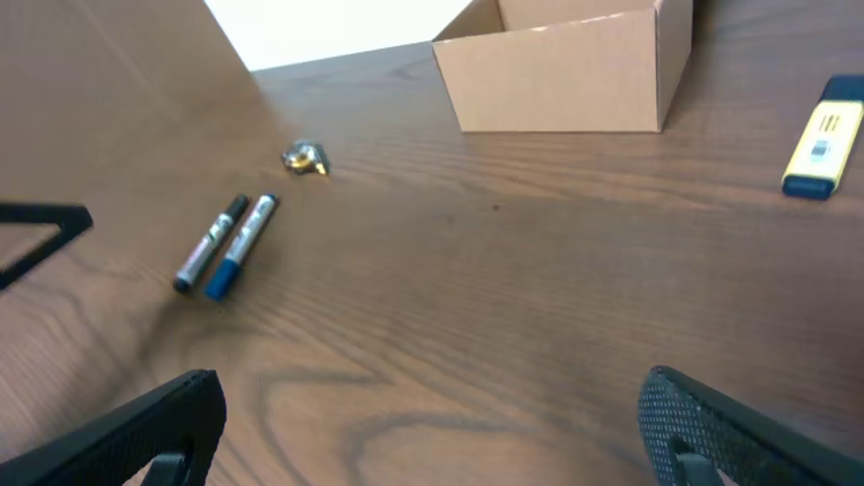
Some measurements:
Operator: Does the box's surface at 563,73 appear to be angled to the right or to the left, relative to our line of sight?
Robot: To the left
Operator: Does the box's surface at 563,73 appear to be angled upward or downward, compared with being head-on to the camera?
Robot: Downward
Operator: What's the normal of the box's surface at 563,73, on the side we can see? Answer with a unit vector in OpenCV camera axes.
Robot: [-0.47, 0.74, -0.48]
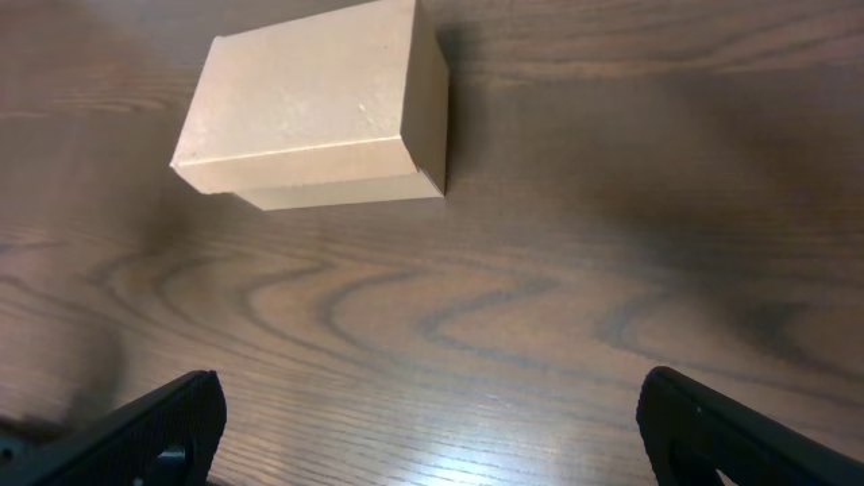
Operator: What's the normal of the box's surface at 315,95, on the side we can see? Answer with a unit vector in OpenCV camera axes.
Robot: [-0.28, -0.36, -0.89]
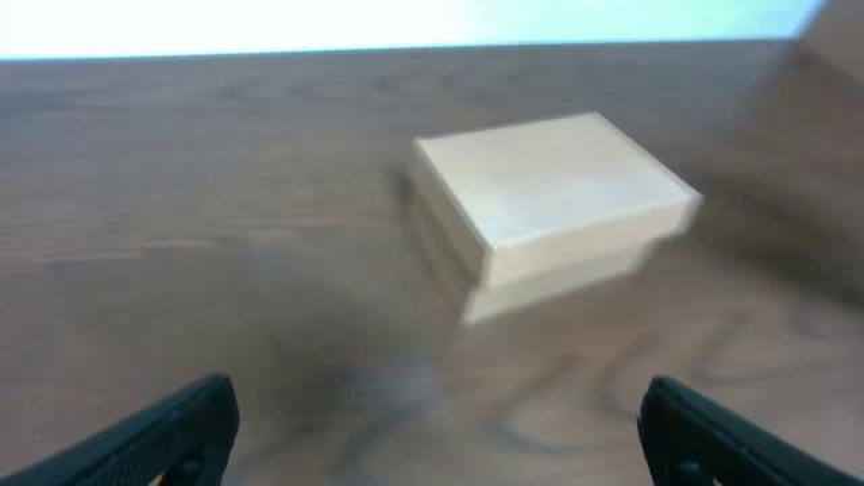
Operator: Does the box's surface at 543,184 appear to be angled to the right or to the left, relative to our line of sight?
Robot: To the right
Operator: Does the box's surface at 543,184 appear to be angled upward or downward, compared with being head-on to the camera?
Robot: Upward
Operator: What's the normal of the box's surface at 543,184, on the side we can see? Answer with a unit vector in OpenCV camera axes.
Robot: [0.08, -0.70, -0.71]
